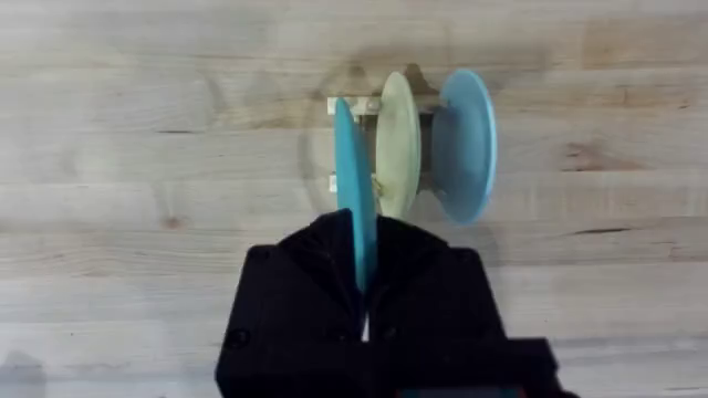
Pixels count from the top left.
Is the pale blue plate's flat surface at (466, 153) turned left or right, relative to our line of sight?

Left

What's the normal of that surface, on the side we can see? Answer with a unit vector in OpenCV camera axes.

x=-0.99, y=0.03, z=-0.15

